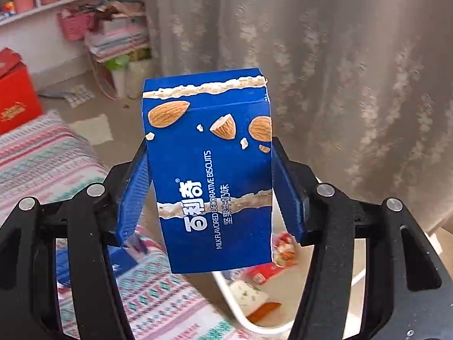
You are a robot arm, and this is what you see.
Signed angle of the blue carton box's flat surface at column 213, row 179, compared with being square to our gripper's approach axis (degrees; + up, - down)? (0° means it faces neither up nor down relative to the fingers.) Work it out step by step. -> Normal (right, down, forward): (0.12, 0.31, -0.94)
Fingers: (-0.05, -0.58, 0.82)
Result: 17
